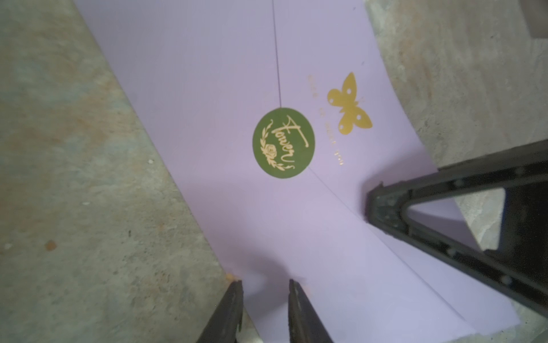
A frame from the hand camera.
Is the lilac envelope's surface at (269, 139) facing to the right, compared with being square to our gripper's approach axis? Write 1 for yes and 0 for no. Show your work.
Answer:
Normal (right, down, forward): x=0.28, y=0.01, z=-0.96
Fingers: x=-0.03, y=-0.42, z=0.91
Result: 1
